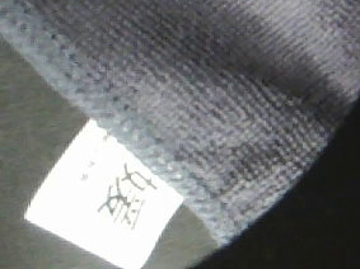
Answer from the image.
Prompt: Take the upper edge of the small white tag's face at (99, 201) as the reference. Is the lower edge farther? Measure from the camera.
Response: yes

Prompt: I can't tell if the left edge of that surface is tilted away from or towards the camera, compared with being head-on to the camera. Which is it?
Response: away from the camera

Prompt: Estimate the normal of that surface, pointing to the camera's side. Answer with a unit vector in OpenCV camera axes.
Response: [-0.09, 0.70, -0.70]

